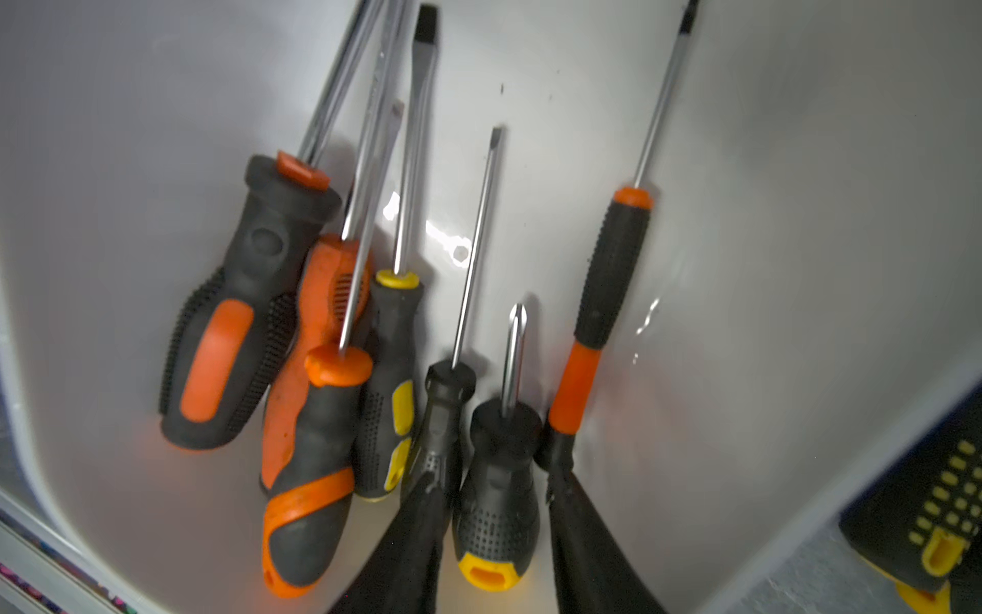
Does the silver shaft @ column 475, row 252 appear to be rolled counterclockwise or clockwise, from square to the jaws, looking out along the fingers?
CW

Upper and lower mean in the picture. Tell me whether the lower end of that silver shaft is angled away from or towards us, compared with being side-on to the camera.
away

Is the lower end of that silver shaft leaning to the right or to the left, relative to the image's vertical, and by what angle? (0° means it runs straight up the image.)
11 deg left

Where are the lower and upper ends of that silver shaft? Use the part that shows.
column 453, row 369 and column 498, row 126

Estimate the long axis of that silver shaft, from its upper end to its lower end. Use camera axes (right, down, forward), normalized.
[-0.21, 0.92, 0.32]

